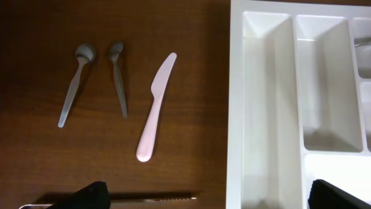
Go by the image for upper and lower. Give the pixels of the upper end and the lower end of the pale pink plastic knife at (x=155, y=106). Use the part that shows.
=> (x=168, y=51) and (x=142, y=161)
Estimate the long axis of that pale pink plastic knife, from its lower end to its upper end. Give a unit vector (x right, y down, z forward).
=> [0.19, -0.94, 0.30]
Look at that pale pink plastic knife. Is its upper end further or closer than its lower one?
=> further
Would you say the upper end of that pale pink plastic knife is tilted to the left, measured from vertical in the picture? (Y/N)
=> N
